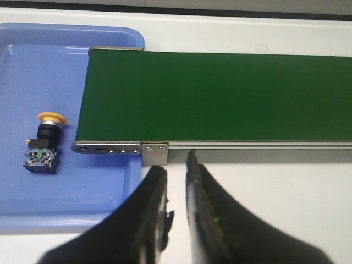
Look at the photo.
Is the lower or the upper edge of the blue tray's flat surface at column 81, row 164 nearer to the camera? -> lower
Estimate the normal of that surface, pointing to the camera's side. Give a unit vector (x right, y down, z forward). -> [0.06, -0.46, -0.88]
